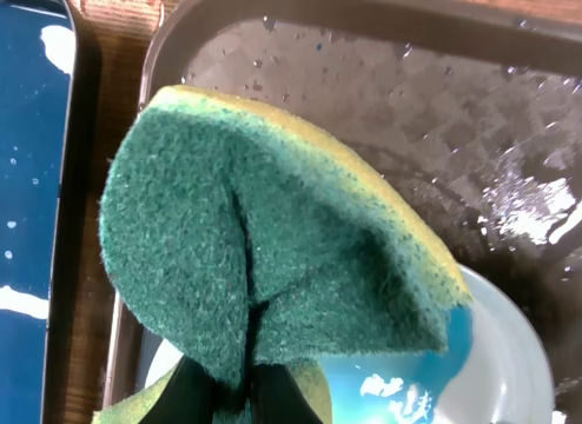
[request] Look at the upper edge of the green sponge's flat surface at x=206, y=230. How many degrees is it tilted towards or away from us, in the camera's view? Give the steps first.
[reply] Normal (right, down, forward): [0.05, 0.13, -0.99]
Result: 10 deg towards us
